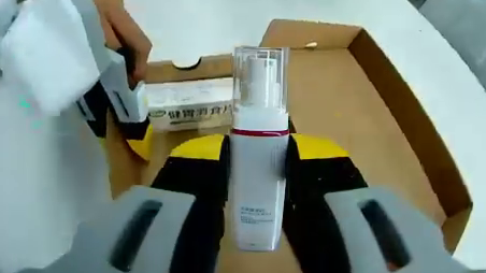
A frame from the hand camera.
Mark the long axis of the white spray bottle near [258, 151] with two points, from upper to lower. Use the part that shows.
[259, 47] and [257, 250]
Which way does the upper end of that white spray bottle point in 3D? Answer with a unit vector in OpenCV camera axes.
(0.00, -0.97, -0.26)
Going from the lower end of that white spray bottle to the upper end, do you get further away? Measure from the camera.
No
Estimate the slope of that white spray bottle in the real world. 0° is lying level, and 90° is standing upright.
36°
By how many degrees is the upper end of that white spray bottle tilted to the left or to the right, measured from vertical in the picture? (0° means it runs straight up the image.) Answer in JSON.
{"direction": "right", "degrees": 1}
